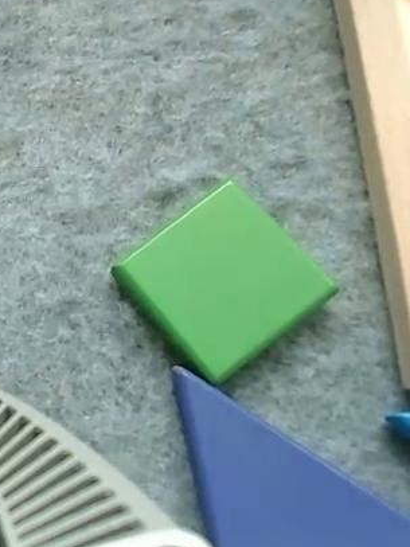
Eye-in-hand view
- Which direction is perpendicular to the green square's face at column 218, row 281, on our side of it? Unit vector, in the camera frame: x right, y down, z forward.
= [0.19, -0.26, -0.95]
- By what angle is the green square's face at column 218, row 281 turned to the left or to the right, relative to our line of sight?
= 13 degrees to the right
